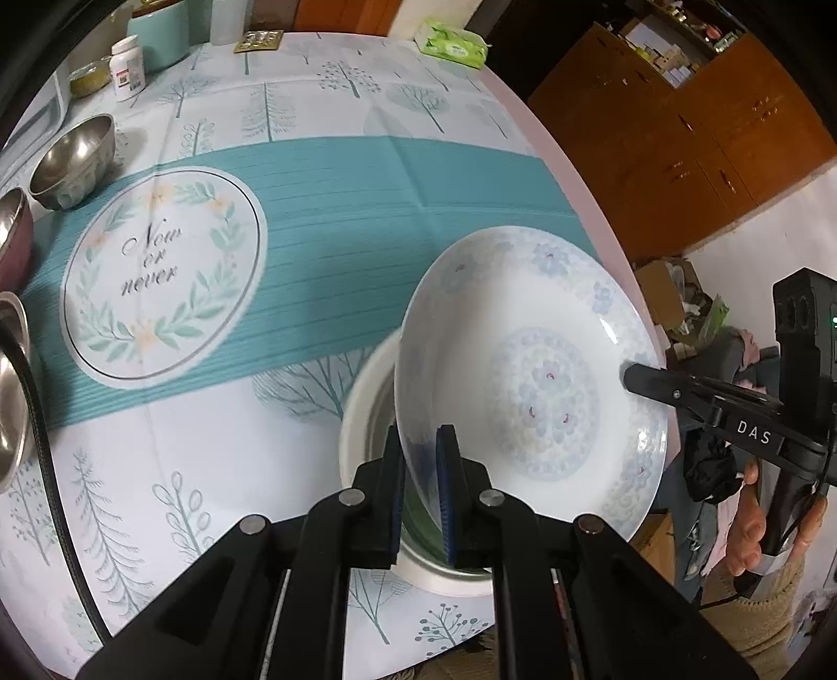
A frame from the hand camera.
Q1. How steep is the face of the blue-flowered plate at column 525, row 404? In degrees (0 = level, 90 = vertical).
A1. 6°

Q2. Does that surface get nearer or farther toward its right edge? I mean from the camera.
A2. farther

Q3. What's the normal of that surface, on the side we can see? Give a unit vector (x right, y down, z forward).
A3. x=0.30, y=-0.23, z=-0.93

